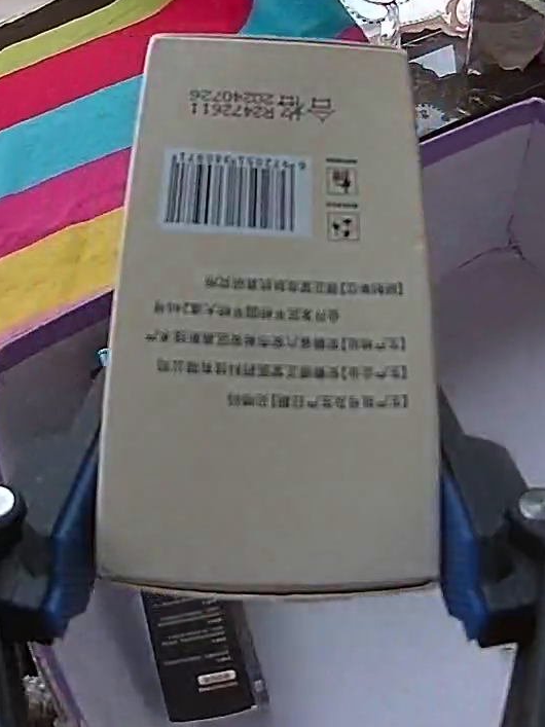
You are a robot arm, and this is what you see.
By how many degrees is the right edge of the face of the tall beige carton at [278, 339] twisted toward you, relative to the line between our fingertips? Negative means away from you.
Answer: -3
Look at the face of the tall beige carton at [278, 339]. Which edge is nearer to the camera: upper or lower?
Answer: The lower edge
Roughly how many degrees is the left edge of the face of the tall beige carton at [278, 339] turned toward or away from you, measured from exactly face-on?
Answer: Toward me by 4 degrees
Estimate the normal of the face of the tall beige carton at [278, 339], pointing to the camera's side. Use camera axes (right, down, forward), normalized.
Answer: (0.06, -0.20, -0.98)
